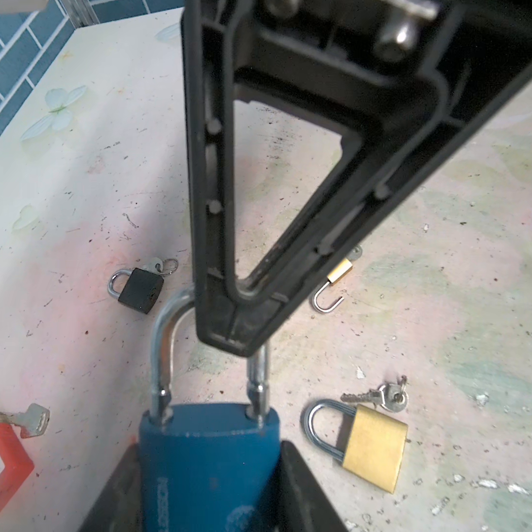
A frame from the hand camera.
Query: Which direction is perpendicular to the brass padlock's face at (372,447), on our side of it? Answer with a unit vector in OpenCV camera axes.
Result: x=-0.15, y=-0.44, z=-0.89
